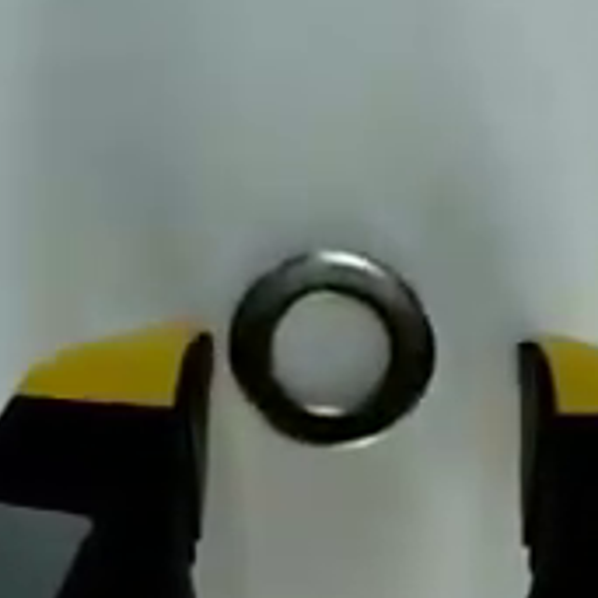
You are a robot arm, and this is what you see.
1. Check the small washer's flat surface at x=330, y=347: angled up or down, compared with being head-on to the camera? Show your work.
Normal (right, down, forward): [-0.07, 0.07, -0.99]
Result: Down
